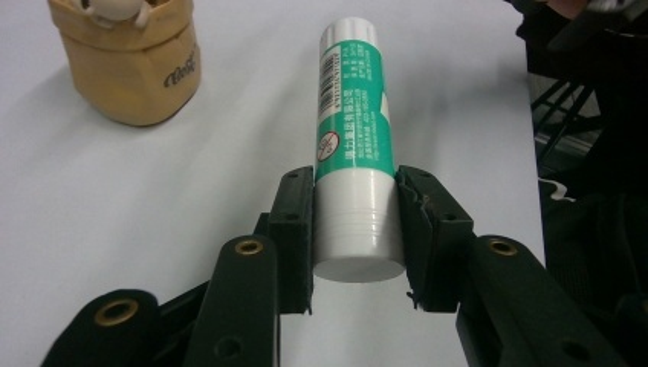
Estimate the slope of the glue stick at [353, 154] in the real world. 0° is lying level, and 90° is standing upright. 3 deg
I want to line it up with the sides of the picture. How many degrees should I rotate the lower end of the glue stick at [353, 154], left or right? turn it left by 2 deg
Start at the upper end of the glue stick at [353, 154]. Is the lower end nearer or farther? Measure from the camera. nearer
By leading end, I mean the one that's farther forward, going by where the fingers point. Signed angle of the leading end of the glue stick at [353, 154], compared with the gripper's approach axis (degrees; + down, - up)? -42
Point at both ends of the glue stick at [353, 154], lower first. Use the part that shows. [357, 282] and [348, 18]
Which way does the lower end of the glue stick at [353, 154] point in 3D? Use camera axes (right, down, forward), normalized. [-0.02, 0.87, -0.50]
